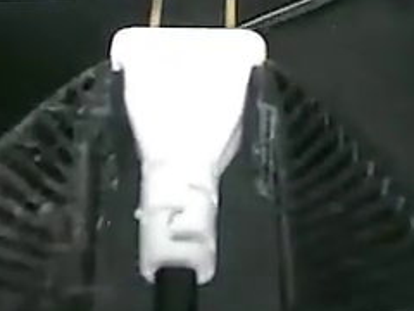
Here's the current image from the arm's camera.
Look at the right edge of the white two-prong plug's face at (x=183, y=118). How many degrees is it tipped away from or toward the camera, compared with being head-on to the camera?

Toward the camera by 2°

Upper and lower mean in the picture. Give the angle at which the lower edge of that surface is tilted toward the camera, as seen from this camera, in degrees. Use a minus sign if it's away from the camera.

24

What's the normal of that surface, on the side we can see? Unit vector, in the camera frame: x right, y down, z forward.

[-0.01, -0.37, -0.93]

